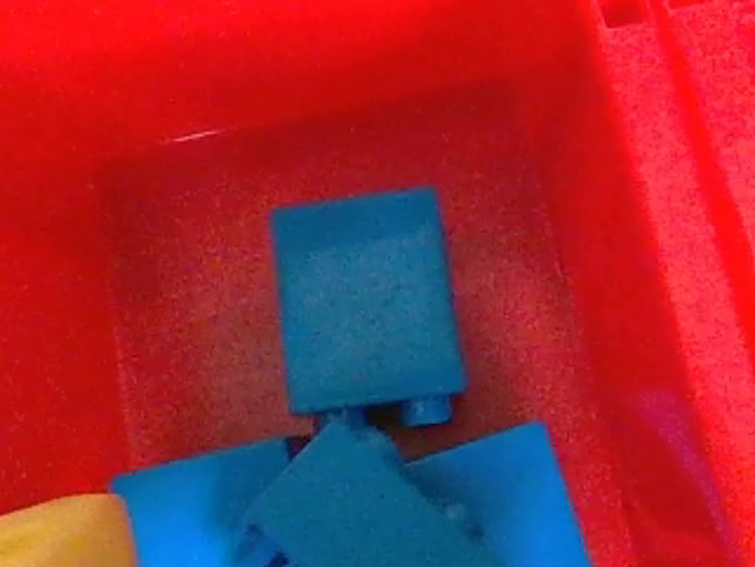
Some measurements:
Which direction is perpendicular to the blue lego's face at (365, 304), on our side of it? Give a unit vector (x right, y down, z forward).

(-0.09, -0.16, -0.98)

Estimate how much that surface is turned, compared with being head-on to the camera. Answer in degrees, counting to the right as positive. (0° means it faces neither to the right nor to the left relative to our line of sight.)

-6

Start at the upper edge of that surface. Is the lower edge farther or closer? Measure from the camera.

closer

